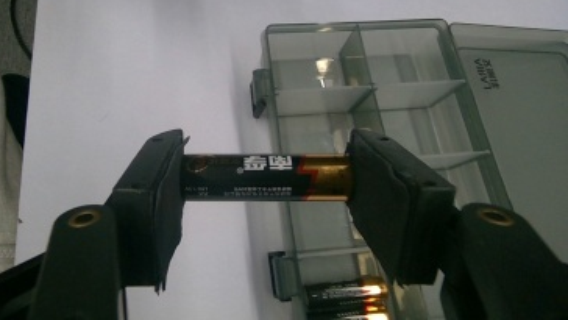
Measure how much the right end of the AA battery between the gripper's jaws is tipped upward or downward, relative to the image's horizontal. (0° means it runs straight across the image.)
0 deg
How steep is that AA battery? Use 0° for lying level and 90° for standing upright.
2 deg
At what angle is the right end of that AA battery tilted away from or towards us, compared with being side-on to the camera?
6 deg away
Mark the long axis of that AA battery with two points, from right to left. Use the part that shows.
(352, 178) and (181, 178)
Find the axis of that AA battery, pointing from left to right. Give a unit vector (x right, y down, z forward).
[0.99, 0.00, 0.14]
